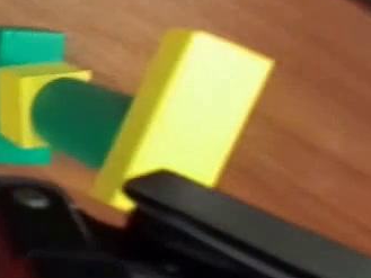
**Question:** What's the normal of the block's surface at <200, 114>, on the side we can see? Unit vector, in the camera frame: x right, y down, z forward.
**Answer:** [0.53, 0.06, -0.84]

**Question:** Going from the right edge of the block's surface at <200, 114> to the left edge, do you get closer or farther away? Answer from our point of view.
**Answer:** Closer

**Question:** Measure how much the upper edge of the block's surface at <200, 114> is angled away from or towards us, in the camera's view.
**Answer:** Towards us by 2 deg

